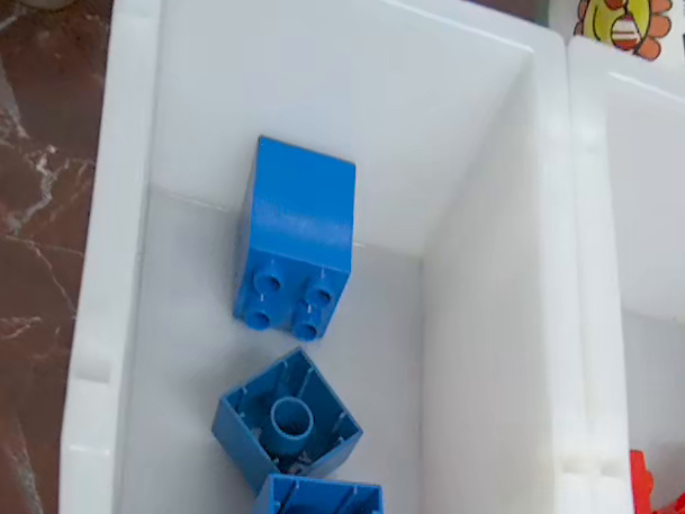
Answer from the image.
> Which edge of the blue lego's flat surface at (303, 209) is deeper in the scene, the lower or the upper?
upper
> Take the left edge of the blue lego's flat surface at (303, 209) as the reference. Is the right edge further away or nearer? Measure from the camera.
further away
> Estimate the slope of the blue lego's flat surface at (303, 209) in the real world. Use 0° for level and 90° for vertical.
2 deg
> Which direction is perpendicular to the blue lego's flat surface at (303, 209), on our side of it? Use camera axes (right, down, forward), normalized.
(0.28, -0.62, -0.74)
